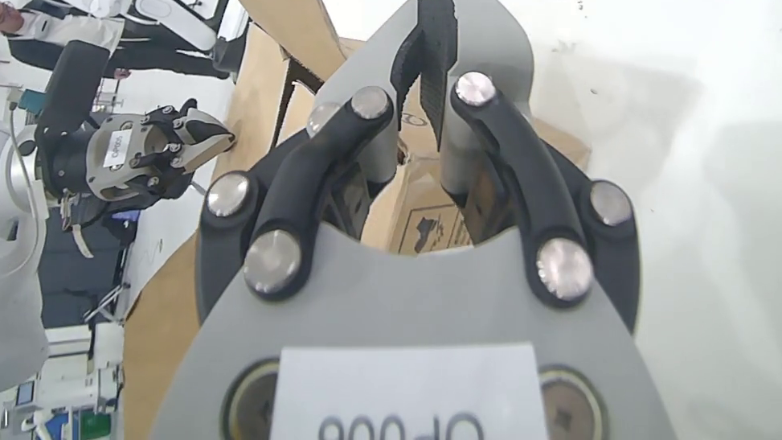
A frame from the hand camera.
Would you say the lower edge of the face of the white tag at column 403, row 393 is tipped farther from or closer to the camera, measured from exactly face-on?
closer
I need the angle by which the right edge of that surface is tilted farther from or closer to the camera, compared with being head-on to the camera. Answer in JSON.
{"direction": "closer", "degrees": 2}
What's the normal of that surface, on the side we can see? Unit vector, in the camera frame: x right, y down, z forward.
[-0.05, -0.47, -0.88]
